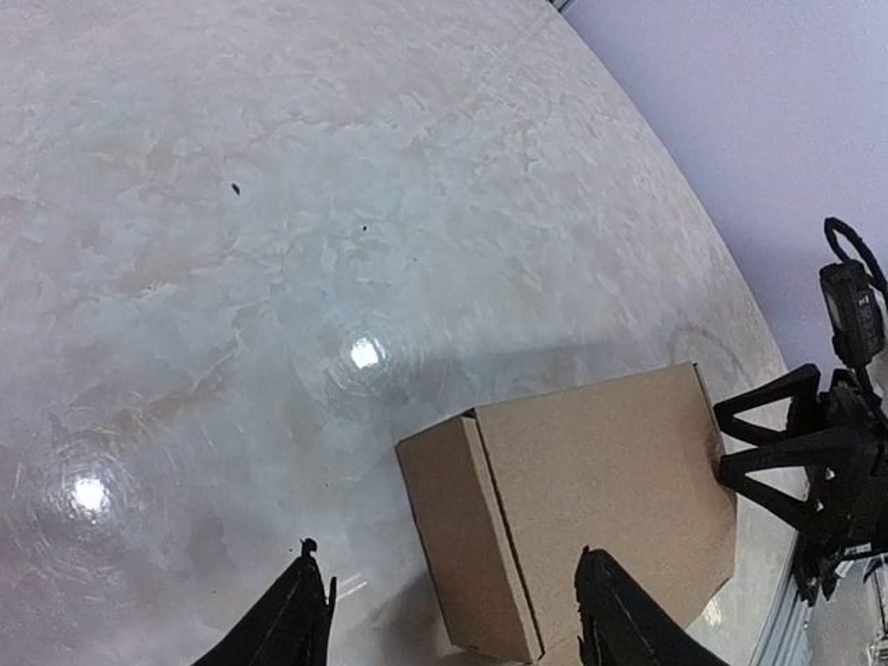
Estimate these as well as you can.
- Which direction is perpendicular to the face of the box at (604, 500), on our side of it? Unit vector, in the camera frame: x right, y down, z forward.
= x=0.55, y=-0.34, z=-0.76
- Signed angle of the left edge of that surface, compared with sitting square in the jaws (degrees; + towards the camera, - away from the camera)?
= 34
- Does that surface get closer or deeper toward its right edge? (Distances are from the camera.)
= deeper
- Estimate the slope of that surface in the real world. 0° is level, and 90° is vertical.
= 2°
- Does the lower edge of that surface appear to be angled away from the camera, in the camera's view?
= no
